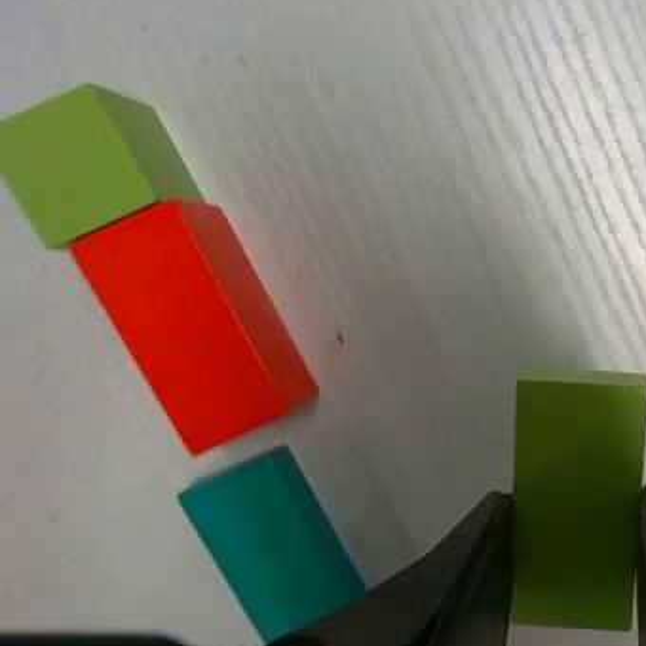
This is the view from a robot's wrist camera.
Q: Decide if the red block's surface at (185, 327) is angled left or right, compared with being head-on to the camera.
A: Left.
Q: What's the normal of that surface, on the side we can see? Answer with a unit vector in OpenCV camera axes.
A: (-0.26, 0.09, -0.96)
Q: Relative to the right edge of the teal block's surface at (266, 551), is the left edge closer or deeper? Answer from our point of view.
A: Deeper.
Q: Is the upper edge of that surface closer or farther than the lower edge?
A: Closer.
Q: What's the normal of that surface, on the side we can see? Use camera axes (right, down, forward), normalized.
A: (-0.29, 0.08, -0.95)
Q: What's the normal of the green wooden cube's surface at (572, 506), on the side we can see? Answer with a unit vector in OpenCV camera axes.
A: (-0.32, 0.06, -0.95)
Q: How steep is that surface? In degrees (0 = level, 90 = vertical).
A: 4°.
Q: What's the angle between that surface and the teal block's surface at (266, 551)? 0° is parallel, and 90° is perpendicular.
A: 2°.
